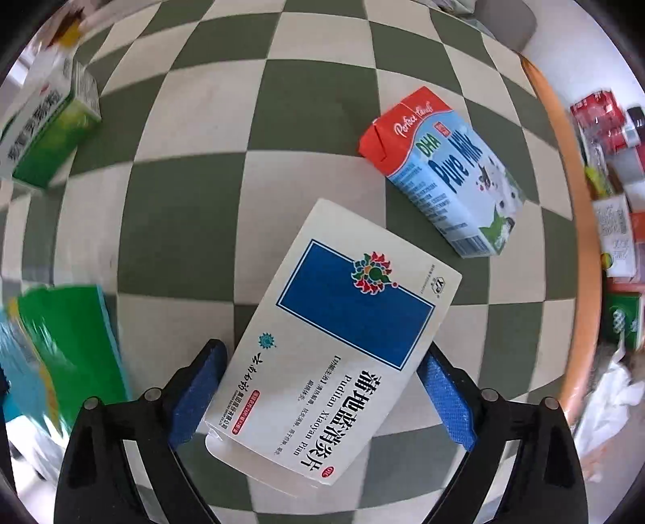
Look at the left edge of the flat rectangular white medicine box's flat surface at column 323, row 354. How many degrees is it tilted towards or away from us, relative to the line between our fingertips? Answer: 0°
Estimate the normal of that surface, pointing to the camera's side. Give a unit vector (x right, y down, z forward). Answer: [0.01, -0.16, -0.99]
